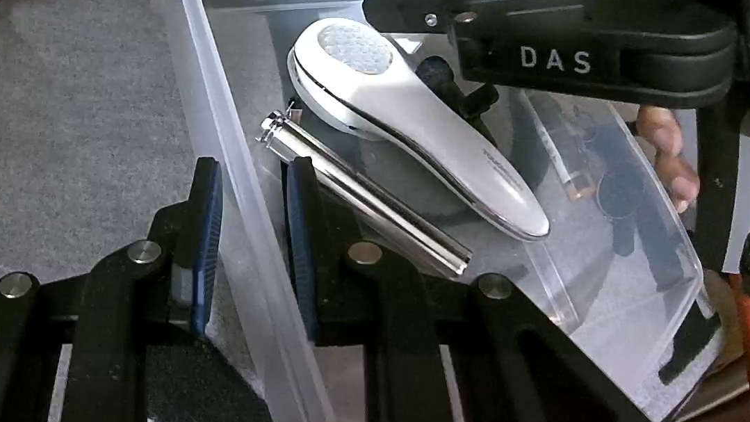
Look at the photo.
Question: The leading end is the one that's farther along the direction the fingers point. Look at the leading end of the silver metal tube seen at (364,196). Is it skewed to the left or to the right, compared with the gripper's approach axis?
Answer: To the left

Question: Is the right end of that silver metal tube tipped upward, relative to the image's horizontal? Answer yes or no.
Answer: No

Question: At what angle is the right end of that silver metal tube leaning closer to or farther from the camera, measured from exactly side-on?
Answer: 4 degrees farther from the camera

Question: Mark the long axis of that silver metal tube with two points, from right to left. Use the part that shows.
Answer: (464,270) and (265,118)

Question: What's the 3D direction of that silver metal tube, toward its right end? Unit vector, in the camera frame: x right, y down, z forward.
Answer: x=0.79, y=0.61, z=0.10

